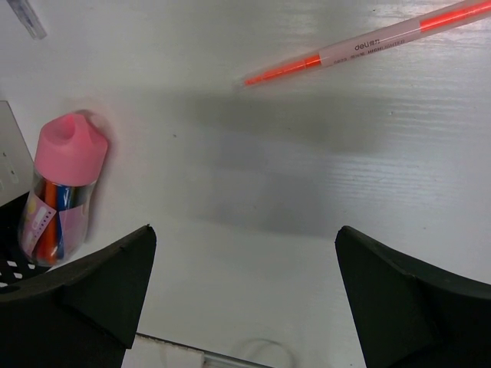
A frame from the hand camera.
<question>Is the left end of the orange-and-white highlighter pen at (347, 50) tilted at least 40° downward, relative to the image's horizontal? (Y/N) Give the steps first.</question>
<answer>Ends: left (241, 83); right (490, 5)
Result: N</answer>
